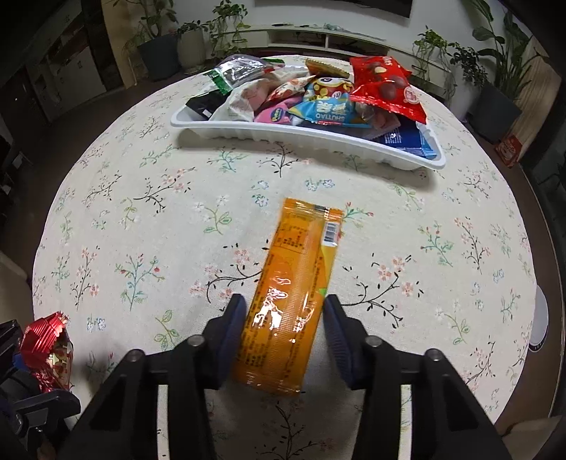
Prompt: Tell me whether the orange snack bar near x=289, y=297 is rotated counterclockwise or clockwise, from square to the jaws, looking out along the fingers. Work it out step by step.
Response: Ends: upper x=317, y=203; lower x=258, y=388
Axis, lower to upper (right, down, forward): x=0.30, y=-0.82, z=0.49
Fingers: x=0.00, y=-0.19, z=0.98
Result: CW

